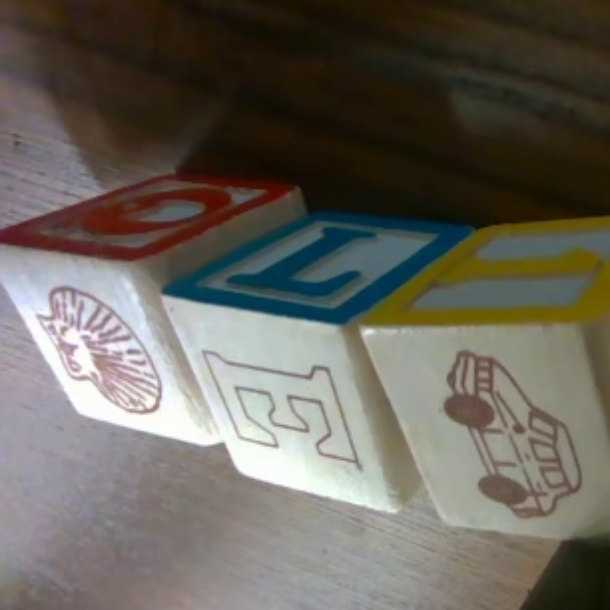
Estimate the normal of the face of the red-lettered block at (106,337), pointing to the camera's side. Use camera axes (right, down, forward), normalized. (-0.63, 0.46, -0.63)
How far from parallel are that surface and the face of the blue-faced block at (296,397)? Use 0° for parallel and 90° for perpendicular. 1 deg
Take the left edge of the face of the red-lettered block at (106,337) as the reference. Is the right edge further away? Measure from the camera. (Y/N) N
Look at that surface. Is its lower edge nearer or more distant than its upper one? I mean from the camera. more distant
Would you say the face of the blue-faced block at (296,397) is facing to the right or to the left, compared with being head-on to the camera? left
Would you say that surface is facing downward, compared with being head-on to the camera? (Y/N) Y
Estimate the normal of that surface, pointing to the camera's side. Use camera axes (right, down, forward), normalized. (-0.64, 0.46, -0.61)
